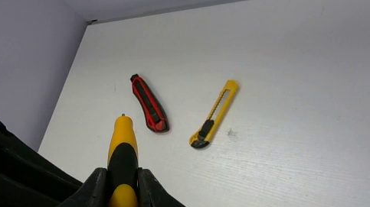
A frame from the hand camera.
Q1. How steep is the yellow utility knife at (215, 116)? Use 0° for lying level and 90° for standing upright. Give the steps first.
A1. Ends: upper (235, 81); lower (196, 149)
Axis, lower to upper (right, down, forward): (0.48, -0.84, 0.25)
Up: (-0.44, -0.42, -0.79)
Result: 3°

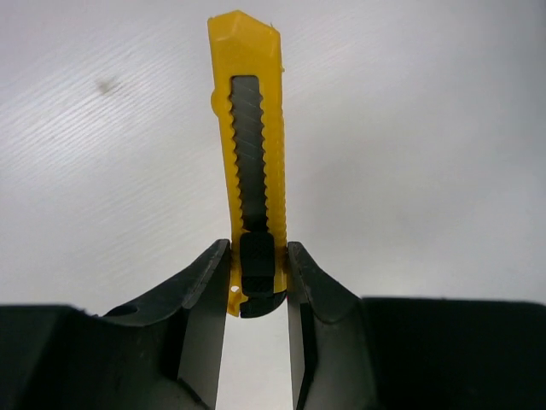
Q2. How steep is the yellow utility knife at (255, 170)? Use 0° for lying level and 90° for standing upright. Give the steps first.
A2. Ends: upper (244, 11); lower (265, 315)
Axis, lower to upper (right, down, forward): (-0.04, -0.87, -0.48)
Up: (0.17, 0.24, -0.96)
Result: 15°

